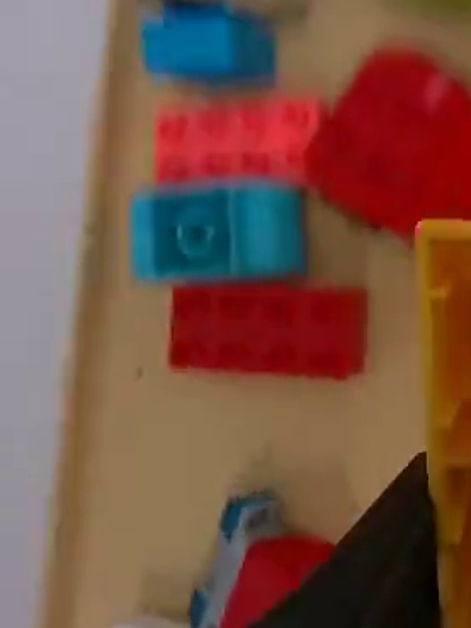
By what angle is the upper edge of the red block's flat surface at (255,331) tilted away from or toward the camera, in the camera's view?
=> Toward by 6 deg.
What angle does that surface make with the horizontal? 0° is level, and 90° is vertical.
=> 0 deg.
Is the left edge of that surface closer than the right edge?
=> No.
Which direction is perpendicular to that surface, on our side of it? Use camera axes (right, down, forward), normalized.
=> (-0.51, 0.07, -0.86)
